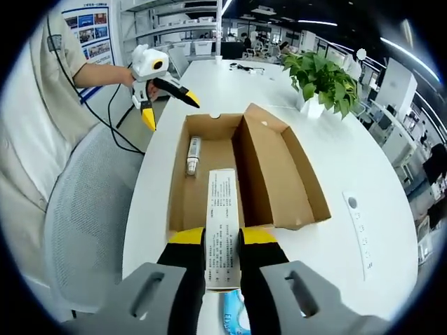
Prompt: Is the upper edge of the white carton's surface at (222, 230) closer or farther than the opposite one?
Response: farther

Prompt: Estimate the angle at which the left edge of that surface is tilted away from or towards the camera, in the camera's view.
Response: 0°

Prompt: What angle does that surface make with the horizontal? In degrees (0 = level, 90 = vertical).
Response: 3°

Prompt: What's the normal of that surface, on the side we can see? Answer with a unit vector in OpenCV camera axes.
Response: [0.00, -0.64, -0.77]

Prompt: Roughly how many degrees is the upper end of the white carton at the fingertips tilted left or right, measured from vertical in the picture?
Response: 0°

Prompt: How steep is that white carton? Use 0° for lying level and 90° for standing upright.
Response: 1°

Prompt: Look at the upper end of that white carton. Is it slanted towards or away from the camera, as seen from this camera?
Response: away from the camera

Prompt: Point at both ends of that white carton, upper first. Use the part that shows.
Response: (223, 168) and (222, 290)

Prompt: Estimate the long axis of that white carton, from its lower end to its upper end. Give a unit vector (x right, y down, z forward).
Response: [0.00, -0.77, 0.64]

